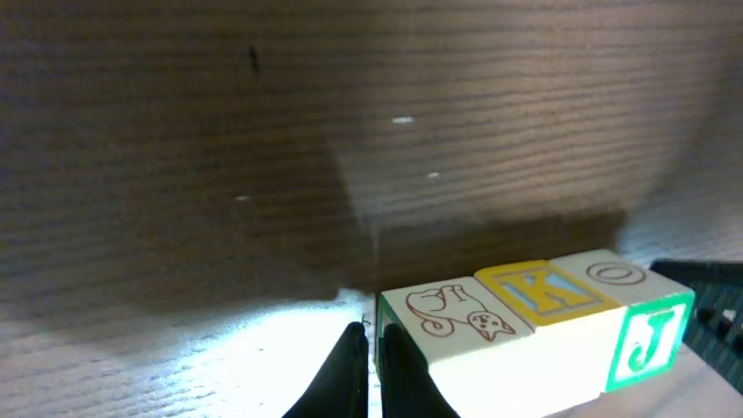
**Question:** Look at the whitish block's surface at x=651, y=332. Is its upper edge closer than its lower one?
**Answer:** yes

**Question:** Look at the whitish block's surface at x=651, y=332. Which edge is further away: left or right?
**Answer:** right

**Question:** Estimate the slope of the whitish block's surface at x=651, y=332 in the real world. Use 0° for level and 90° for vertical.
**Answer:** 3 deg

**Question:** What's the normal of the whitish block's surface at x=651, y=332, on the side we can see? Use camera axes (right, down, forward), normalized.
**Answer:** x=0.29, y=0.26, z=-0.92

